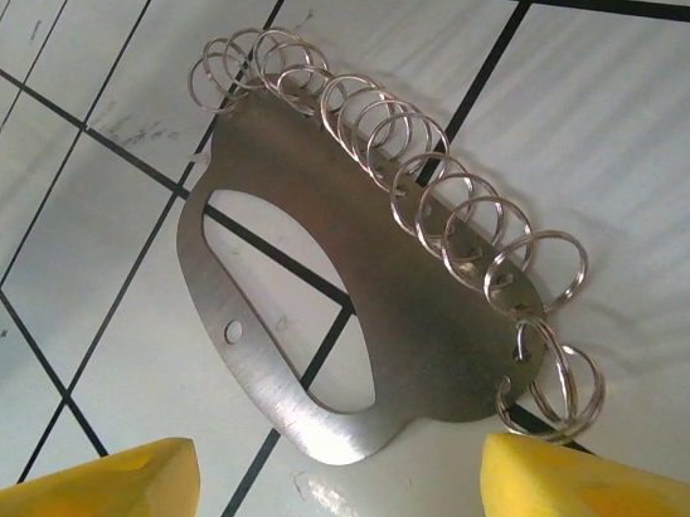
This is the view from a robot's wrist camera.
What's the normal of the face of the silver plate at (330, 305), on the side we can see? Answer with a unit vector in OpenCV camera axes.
x=-0.52, y=-0.27, z=-0.81
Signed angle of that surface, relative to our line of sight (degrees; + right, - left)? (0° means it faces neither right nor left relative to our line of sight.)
-34
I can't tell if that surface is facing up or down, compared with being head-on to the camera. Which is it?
up
